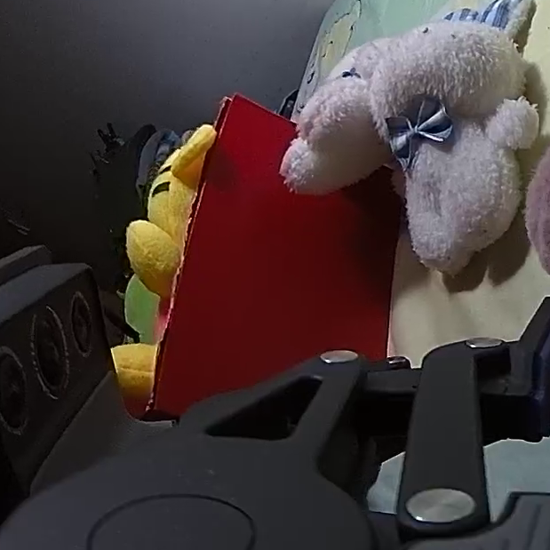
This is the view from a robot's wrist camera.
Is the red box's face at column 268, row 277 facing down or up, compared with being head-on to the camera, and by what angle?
up by 18°
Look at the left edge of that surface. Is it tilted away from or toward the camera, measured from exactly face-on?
toward
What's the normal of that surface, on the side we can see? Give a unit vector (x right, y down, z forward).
[0.37, -0.29, -0.88]
